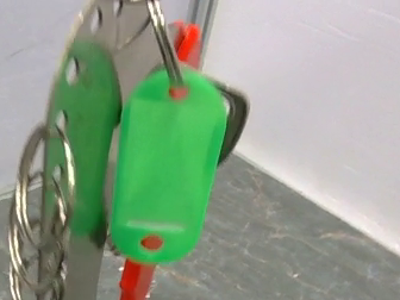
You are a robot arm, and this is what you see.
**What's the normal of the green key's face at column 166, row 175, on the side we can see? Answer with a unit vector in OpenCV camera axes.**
[0.04, 0.35, -0.94]

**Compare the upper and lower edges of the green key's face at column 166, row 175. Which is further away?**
the lower edge

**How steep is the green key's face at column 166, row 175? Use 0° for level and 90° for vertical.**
82°

